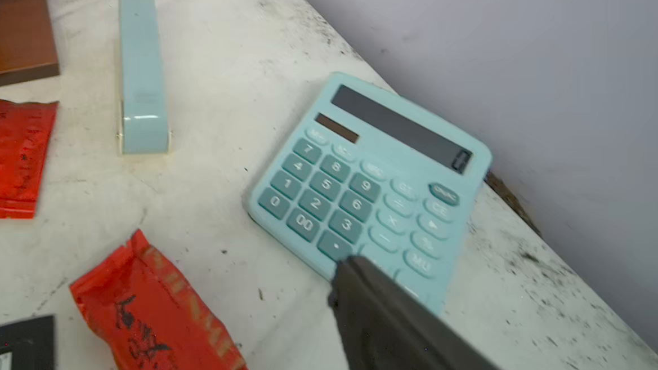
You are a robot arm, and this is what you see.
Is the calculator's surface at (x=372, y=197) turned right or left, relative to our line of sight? Right
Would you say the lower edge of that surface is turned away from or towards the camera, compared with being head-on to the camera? Towards the camera
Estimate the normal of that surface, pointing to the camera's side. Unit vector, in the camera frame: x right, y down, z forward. (0.27, -0.47, -0.84)
